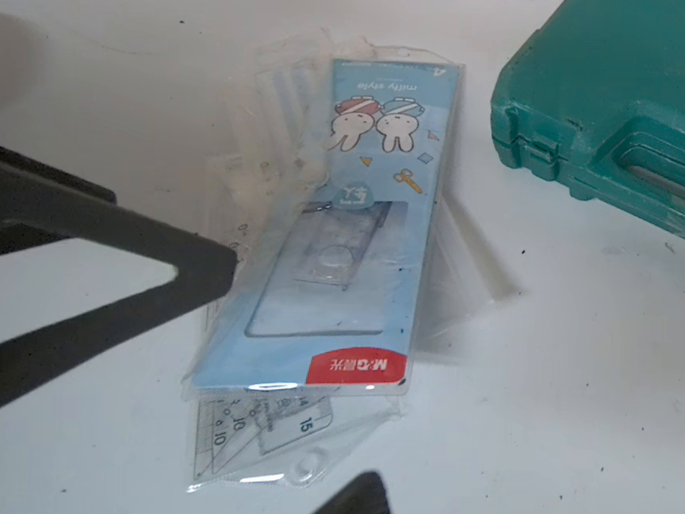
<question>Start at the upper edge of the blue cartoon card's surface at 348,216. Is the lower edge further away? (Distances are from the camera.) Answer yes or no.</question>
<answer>No</answer>
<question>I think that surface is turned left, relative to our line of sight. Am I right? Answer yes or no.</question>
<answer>Yes</answer>
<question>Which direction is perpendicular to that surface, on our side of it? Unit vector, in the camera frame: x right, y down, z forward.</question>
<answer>[-0.31, -0.47, -0.83]</answer>
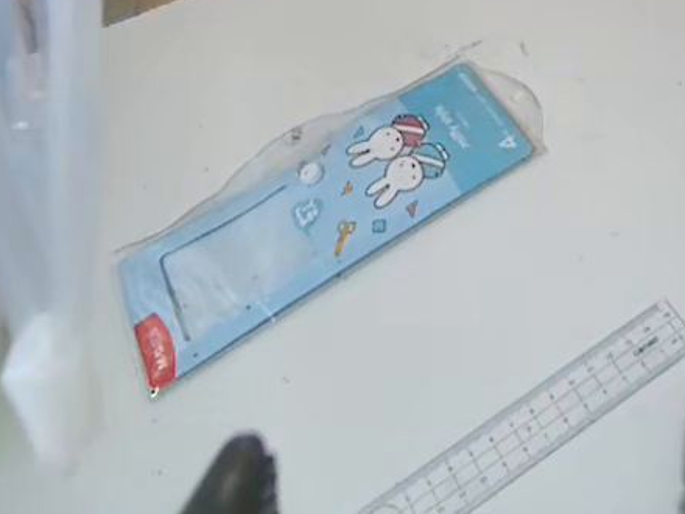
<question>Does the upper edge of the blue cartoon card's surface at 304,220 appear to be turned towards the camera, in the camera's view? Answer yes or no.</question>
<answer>No</answer>
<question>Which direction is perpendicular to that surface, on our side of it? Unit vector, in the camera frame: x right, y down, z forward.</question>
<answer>[-0.30, -0.60, -0.74]</answer>
